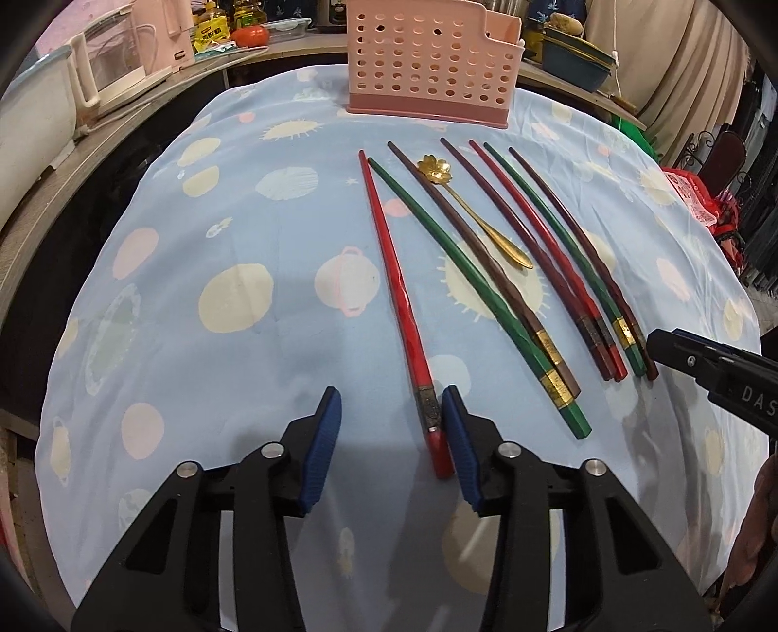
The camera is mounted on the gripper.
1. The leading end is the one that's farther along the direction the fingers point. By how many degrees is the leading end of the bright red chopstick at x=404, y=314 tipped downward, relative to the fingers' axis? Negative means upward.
-44
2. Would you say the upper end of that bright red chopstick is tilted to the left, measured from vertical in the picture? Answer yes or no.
yes
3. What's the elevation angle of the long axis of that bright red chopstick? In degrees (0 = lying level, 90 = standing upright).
1 deg
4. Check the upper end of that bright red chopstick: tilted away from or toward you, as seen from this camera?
away
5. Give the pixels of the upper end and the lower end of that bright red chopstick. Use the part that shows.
x=361, y=150 and x=444, y=478
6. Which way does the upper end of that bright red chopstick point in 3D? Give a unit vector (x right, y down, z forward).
[-0.19, -0.85, 0.50]
